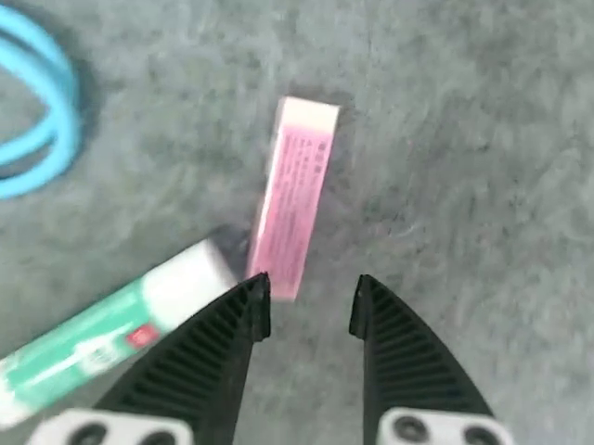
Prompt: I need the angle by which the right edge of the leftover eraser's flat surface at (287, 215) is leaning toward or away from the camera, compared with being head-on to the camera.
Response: 2 deg away

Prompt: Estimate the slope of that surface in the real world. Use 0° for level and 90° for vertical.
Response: 5 deg

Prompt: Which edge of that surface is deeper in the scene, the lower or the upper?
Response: lower

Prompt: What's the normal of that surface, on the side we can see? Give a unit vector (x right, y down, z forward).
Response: x=0.06, y=0.23, z=-0.97

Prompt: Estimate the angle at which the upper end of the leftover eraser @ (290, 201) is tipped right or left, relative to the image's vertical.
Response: 13 deg right

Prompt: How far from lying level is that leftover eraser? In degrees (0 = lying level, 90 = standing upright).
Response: 1 deg

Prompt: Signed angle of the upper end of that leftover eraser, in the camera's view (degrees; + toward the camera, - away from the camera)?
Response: 10

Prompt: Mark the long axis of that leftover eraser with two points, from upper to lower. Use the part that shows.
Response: (313, 101) and (267, 298)

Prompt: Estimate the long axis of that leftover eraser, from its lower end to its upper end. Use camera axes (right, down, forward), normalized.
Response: x=0.23, y=-0.95, z=-0.20

